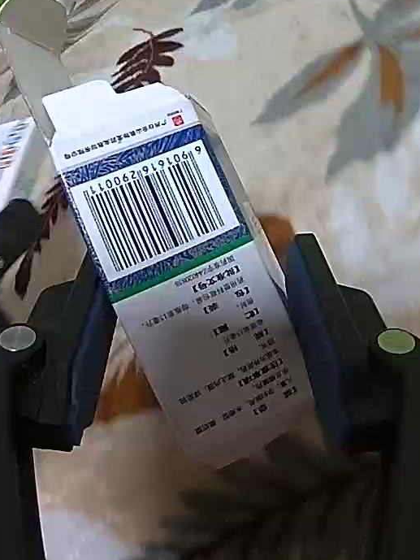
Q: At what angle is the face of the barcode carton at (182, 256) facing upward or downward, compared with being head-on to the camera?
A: 0 degrees
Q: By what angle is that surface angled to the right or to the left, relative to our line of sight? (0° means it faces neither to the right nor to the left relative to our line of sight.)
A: right by 7 degrees
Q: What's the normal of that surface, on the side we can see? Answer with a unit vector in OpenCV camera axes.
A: x=0.17, y=0.04, z=-0.98
